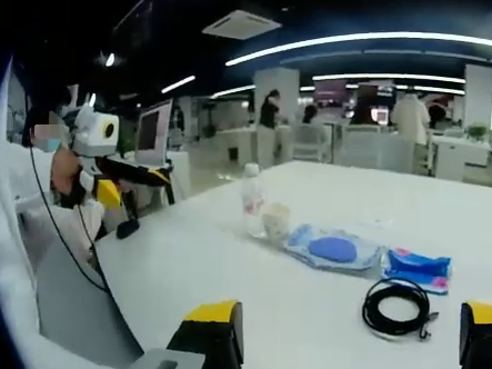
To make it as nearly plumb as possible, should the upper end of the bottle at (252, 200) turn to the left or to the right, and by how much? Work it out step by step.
Ends: upper (251, 163); lower (255, 238)
Axis, lower to upper (right, down, forward): x=-0.04, y=-0.99, z=-0.13
Up: x=-0.12, y=-0.95, z=-0.28
Result: turn it 4° to the left
